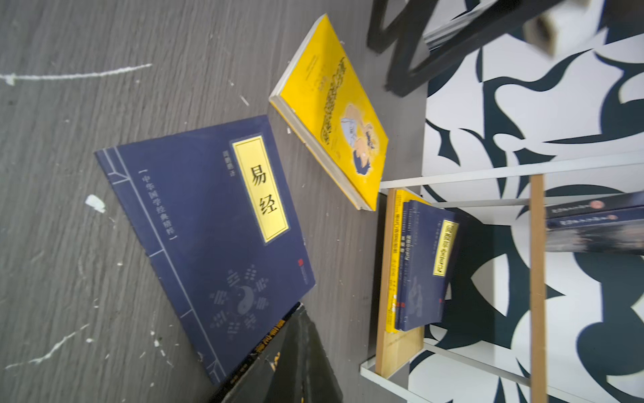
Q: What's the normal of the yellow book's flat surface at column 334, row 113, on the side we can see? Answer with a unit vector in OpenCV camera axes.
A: (0.77, -0.07, -0.64)
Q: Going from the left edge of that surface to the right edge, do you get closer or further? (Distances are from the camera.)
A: Further
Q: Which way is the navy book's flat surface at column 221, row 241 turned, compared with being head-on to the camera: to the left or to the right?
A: Right
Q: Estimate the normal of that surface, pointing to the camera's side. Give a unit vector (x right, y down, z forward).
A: (0.76, 0.01, -0.65)
